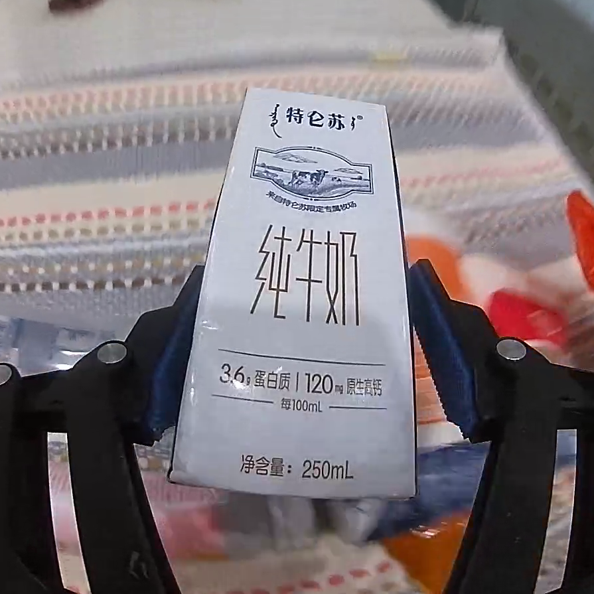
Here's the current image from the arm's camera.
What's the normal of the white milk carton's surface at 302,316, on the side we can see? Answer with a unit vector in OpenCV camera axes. (0.10, -0.40, -0.91)
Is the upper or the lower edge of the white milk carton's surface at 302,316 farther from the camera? The upper edge
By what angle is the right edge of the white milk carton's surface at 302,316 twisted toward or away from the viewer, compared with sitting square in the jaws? 7° away from the viewer
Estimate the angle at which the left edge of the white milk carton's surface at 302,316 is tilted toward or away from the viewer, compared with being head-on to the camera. 7° toward the viewer
